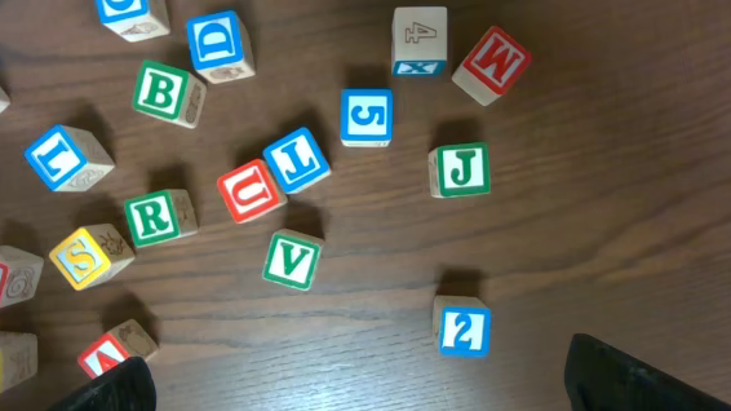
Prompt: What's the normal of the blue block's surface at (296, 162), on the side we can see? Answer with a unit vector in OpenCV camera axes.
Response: (0.00, 0.02, -1.00)

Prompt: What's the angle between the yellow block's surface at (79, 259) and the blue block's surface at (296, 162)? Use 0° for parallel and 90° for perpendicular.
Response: 2°

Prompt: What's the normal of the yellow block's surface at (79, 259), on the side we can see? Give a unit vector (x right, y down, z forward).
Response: (0.00, 0.05, -1.00)

